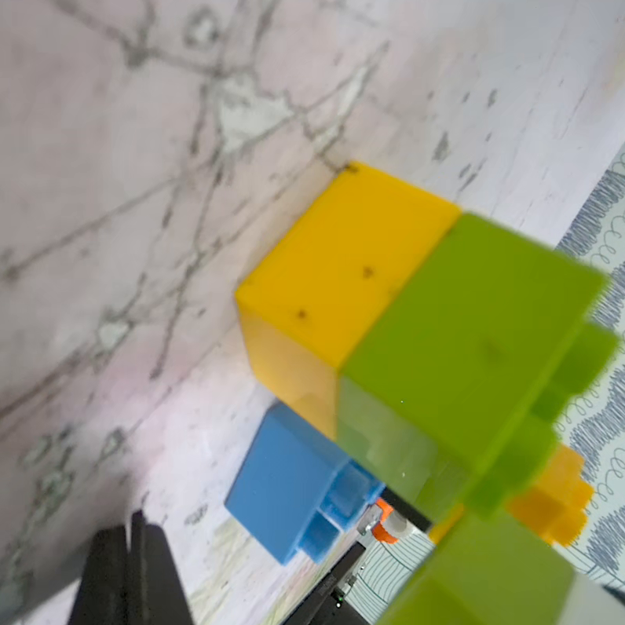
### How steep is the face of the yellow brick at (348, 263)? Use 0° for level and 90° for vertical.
90 deg

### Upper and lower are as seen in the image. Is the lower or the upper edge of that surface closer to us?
The lower edge

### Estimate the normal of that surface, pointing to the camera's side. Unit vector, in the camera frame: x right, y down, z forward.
x=-0.03, y=-0.48, z=-0.88

